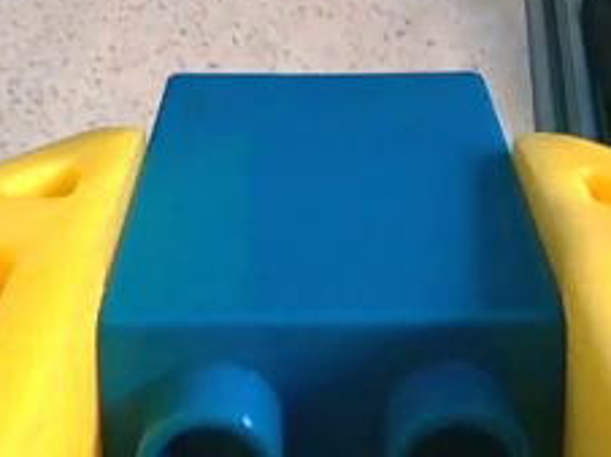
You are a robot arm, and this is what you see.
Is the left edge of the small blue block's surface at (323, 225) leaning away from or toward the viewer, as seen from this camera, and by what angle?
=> 2° toward the viewer.
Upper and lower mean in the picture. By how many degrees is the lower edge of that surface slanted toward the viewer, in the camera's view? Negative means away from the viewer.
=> 55
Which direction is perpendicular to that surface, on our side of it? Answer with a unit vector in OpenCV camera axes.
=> (0.01, -0.82, -0.57)
